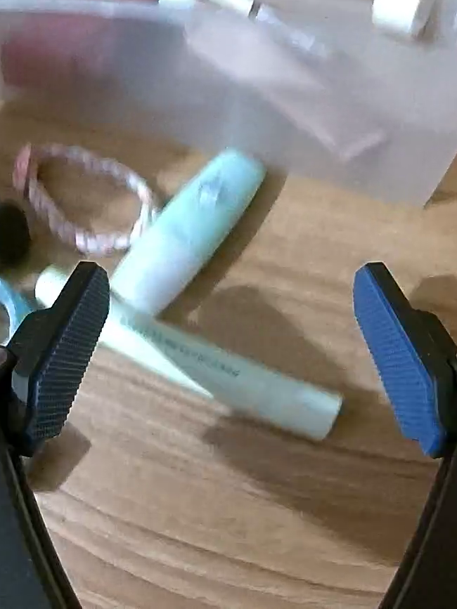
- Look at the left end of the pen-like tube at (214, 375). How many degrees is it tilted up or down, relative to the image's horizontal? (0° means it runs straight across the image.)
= up by 24°
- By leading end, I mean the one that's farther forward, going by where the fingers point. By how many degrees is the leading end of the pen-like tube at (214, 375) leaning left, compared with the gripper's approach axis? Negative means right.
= 69
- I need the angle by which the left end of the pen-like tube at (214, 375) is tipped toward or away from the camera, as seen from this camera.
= away from the camera by 7°
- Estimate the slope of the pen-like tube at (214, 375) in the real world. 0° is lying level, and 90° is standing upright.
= 2°
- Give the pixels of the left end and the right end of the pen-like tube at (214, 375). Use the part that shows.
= (100, 317) and (334, 422)
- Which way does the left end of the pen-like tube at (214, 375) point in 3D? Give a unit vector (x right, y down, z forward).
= x=-0.90, y=-0.40, z=0.16
